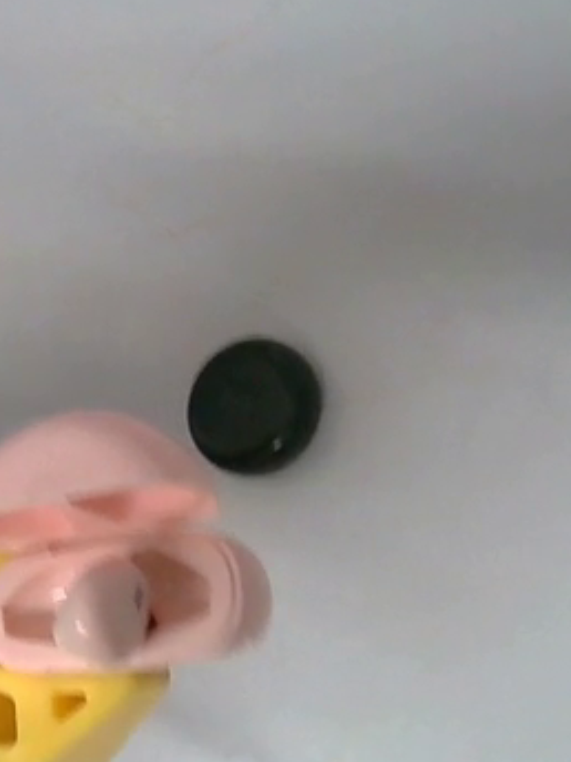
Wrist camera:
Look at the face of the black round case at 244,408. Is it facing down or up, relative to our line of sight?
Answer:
up
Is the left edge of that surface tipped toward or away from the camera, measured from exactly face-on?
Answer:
away
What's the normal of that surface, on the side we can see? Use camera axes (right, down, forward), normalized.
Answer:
(-0.42, -0.20, -0.89)
